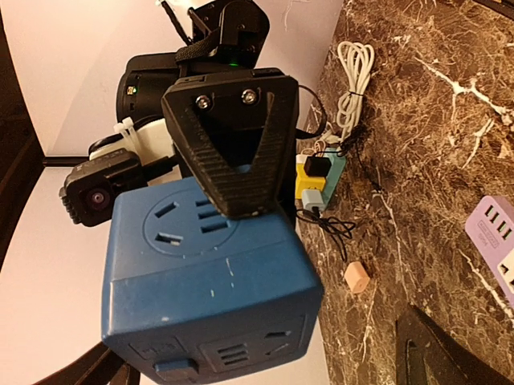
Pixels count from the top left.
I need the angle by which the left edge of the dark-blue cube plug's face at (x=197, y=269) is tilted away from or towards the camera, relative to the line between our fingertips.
0 deg.

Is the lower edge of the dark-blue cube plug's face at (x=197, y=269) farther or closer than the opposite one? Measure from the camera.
Closer.

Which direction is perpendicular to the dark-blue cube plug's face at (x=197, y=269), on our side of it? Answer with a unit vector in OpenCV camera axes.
x=-0.01, y=-0.76, z=-0.65

